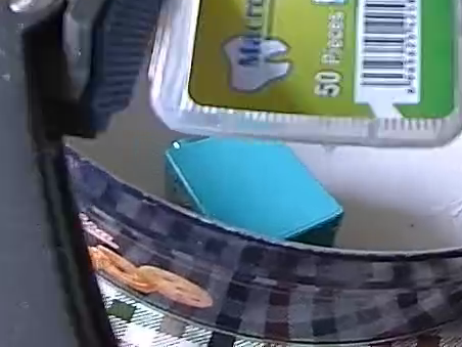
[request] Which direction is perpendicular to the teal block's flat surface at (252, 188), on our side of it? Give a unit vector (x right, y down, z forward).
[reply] [0.08, -0.55, -0.83]
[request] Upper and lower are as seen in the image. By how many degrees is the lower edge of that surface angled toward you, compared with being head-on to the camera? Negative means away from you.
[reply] 32
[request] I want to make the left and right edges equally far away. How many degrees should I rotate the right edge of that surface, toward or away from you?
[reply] Turn it toward me by 7 degrees.
